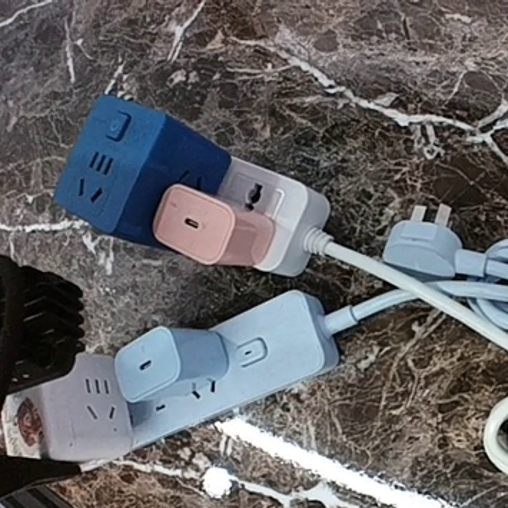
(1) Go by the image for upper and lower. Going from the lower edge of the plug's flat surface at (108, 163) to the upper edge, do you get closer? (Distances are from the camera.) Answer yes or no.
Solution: No
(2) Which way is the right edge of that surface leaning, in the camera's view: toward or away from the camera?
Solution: Toward
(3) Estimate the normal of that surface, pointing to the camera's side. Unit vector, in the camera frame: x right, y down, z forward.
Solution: [-0.49, -0.16, -0.86]
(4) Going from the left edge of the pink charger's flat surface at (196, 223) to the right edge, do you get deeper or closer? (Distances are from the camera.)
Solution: Closer
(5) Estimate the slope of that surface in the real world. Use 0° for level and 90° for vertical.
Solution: 5°
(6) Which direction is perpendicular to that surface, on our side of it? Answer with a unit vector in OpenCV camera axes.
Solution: [-0.44, -0.05, -0.90]
